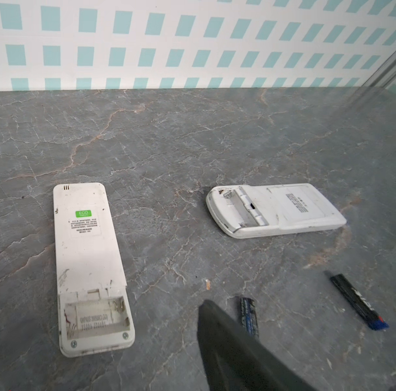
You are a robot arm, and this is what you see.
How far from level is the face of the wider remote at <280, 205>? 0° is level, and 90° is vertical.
1°

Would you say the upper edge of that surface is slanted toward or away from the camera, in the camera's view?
away from the camera

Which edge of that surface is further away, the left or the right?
the right edge

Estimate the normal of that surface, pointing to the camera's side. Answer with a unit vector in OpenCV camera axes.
x=0.43, y=-0.62, z=-0.66

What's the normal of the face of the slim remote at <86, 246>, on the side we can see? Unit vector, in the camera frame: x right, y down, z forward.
x=0.45, y=-0.62, z=-0.65

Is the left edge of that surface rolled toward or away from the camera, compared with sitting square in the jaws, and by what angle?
toward the camera by 6°

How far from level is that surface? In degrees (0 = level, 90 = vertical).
2°

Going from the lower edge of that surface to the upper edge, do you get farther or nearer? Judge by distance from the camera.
farther

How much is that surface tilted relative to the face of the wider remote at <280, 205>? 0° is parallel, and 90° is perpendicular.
1°

